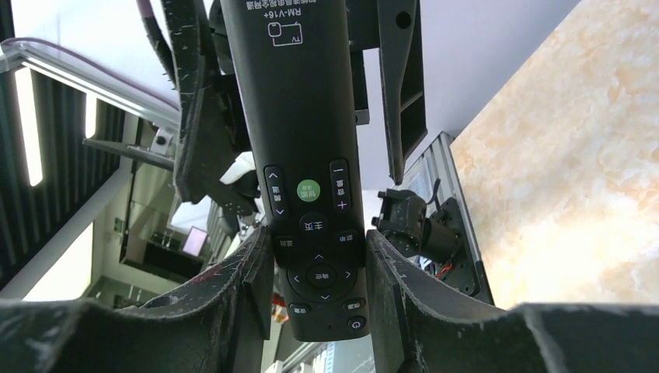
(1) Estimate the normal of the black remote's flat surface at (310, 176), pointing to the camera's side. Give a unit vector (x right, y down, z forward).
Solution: (0.00, 0.37, -0.93)
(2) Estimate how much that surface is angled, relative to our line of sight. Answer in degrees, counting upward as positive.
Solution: -20
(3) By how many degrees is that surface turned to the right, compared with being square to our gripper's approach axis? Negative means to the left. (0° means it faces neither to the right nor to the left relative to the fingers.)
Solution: 0
